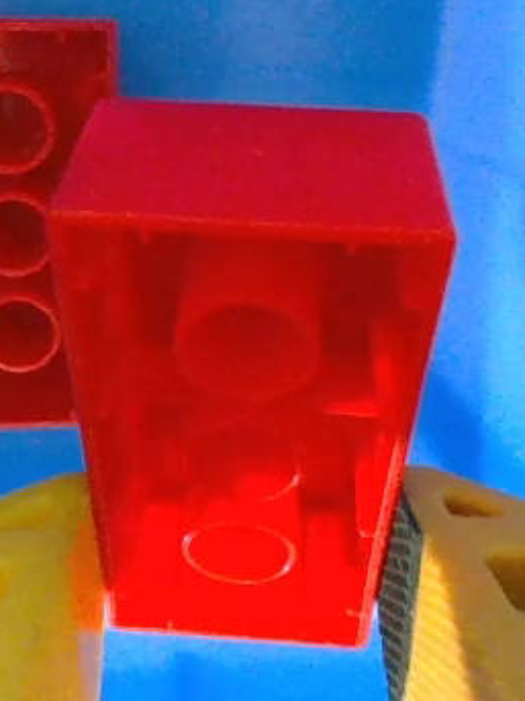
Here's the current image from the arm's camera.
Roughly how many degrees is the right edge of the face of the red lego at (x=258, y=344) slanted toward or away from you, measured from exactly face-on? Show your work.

Normal (right, down, forward): (-0.02, 0.64, -0.77)
Result: 2° toward.

